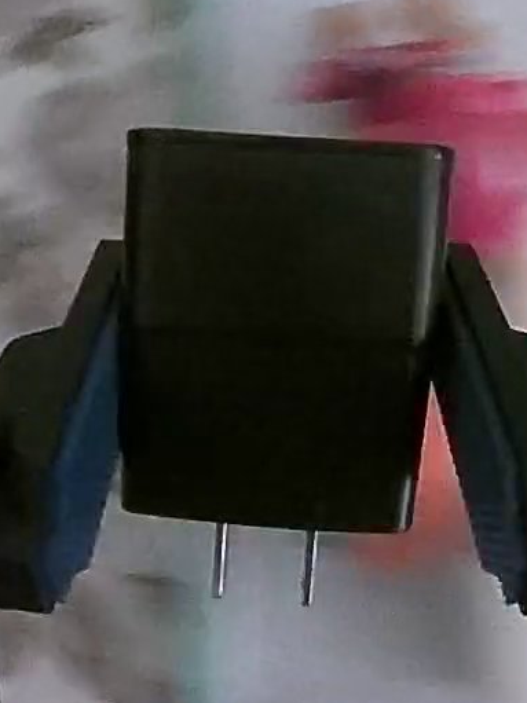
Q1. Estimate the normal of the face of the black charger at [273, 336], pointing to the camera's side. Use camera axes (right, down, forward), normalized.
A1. x=-0.09, y=0.28, z=-0.96

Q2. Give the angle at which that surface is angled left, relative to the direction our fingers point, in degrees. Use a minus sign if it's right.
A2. 5

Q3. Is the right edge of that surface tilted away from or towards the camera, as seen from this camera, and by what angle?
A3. towards the camera by 4°

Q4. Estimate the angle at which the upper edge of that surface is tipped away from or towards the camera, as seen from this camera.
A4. towards the camera by 15°

